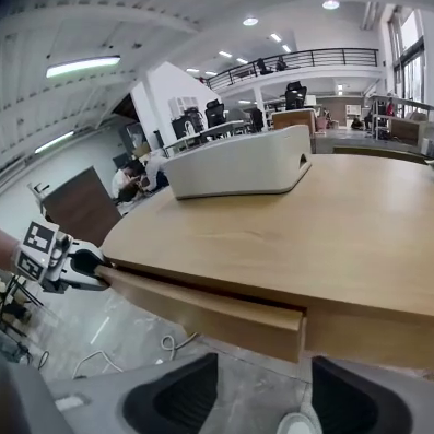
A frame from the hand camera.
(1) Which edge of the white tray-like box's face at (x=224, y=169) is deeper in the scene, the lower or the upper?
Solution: The lower edge.
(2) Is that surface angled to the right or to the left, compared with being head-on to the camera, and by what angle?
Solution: To the left by 35°.
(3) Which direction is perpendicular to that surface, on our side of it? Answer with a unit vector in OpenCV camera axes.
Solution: x=-0.56, y=0.50, z=-0.66
